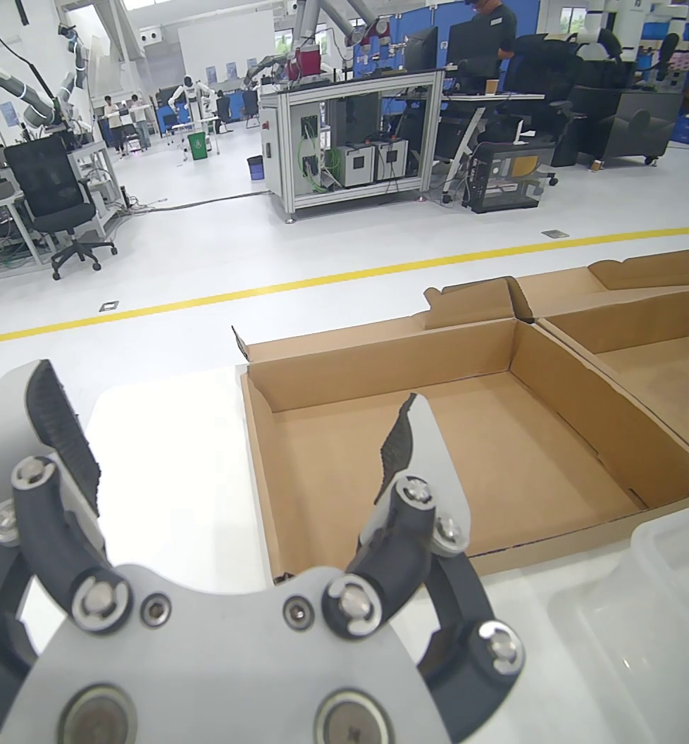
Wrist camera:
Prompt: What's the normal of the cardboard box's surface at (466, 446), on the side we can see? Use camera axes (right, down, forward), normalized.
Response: x=0.04, y=-0.77, z=-0.64

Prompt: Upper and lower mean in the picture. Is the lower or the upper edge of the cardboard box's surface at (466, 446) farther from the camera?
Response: Upper

